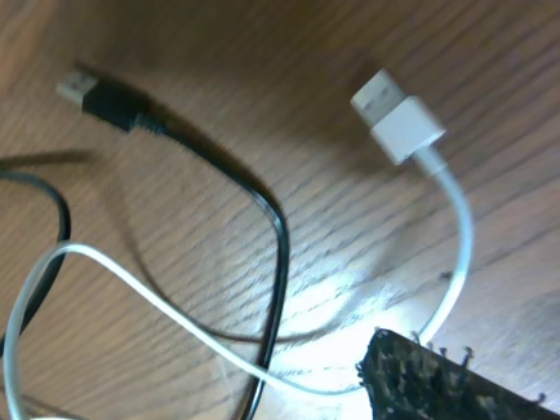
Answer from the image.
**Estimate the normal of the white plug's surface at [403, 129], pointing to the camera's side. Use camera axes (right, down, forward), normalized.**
(-0.56, 0.22, -0.80)

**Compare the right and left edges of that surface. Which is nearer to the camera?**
Right.

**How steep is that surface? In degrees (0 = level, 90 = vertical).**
30 deg.

